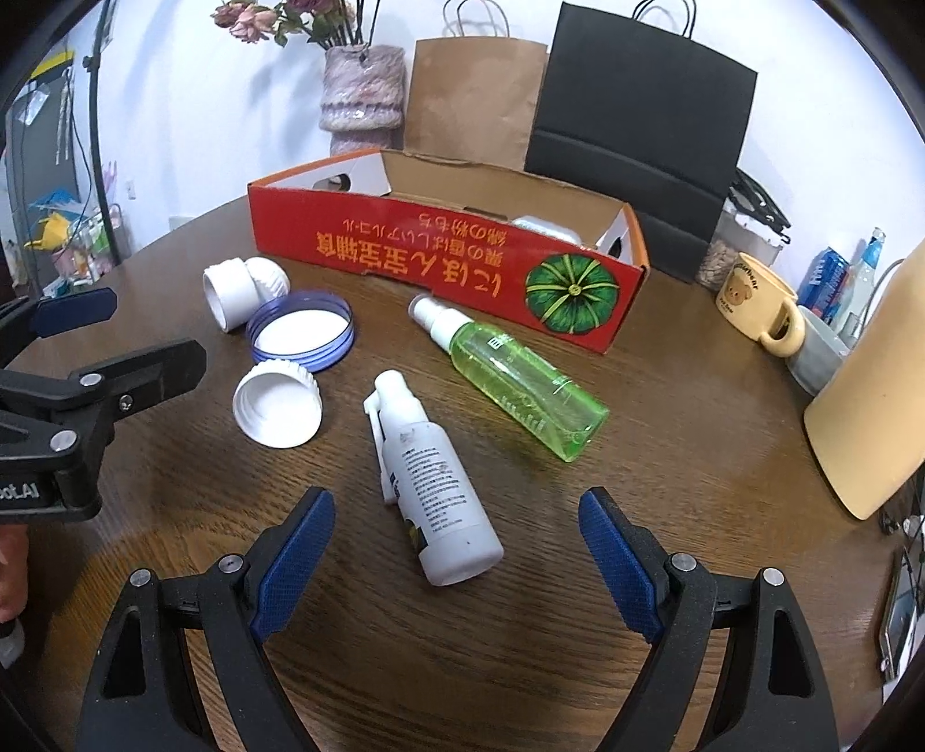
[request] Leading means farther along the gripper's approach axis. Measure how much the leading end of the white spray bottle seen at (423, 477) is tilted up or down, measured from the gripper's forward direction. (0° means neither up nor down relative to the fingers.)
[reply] 30 degrees up
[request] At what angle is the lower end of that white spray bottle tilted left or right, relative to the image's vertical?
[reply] 23 degrees right
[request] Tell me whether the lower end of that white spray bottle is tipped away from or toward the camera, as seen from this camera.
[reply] Toward
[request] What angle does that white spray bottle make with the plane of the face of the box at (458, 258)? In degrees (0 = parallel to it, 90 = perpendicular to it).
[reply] 45 degrees
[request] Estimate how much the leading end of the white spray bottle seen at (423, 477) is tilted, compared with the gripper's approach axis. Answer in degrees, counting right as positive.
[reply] -26
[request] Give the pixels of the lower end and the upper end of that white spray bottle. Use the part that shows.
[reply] (469, 578) and (380, 373)
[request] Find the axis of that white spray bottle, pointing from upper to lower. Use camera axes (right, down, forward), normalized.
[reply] (0.40, 0.62, -0.67)
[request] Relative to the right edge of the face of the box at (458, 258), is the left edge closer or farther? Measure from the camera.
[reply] Farther
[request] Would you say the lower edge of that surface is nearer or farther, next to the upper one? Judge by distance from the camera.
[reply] Farther
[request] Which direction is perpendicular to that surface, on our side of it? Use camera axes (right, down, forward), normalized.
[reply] (-0.36, 0.65, -0.67)
